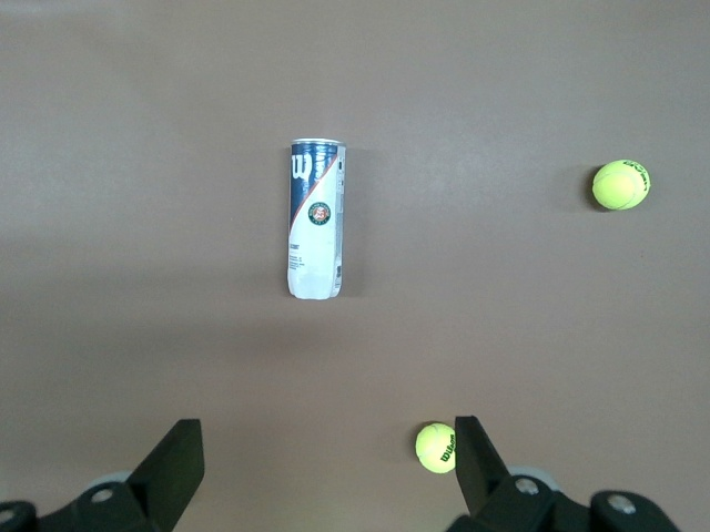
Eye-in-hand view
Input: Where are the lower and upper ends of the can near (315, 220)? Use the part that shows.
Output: (314, 298) and (316, 139)
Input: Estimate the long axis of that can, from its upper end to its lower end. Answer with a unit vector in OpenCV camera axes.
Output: x=-0.03, y=0.98, z=0.18
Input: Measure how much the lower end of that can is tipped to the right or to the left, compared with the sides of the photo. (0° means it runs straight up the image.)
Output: Left by 1°
